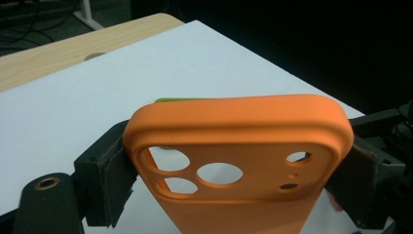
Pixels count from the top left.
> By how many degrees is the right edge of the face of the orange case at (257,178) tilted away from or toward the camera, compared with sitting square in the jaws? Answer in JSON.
{"direction": "toward", "degrees": 3}
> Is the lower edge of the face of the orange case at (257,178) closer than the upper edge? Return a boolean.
False
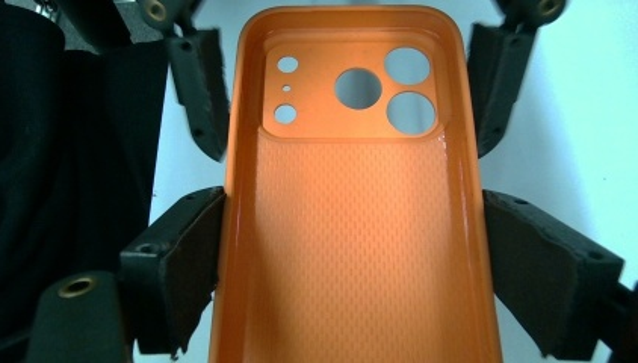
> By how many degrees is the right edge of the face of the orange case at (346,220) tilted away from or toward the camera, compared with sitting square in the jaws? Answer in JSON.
{"direction": "toward", "degrees": 3}
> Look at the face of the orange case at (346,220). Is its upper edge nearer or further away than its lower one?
Further away.
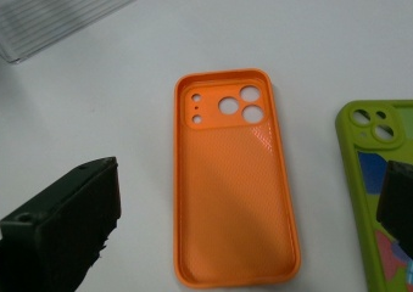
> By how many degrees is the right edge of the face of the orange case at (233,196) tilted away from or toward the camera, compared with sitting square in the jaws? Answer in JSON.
{"direction": "toward", "degrees": 5}
